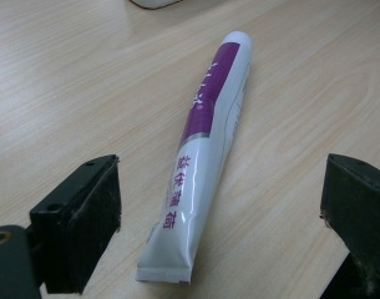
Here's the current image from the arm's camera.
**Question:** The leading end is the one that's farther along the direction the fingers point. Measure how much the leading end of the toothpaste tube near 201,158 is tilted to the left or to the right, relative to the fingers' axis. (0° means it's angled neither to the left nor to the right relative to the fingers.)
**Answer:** 17° right

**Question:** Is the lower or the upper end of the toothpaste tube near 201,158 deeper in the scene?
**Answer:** upper

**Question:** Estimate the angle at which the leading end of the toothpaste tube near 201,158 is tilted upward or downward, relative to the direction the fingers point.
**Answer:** 33° up

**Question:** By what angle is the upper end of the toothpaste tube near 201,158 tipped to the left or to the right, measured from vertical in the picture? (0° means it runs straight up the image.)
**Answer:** 18° right

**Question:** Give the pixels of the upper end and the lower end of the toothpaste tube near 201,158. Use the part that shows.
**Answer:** 241,32 and 159,287

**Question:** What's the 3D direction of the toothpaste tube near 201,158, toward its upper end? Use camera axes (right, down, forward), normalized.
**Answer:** [0.27, -0.76, 0.59]

